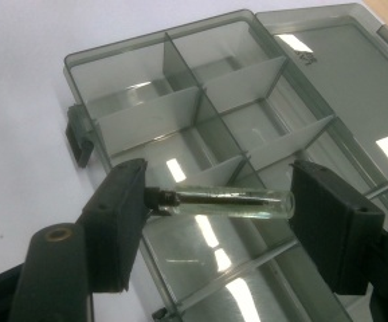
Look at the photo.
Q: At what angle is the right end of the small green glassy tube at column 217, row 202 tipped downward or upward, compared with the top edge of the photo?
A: Downward by 2 degrees.
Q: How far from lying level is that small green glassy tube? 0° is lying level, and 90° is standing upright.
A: 10 degrees.
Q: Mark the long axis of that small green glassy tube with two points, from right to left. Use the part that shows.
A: column 293, row 204 and column 145, row 200
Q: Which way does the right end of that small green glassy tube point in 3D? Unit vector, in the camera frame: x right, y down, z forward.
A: x=1.00, y=0.02, z=-0.08
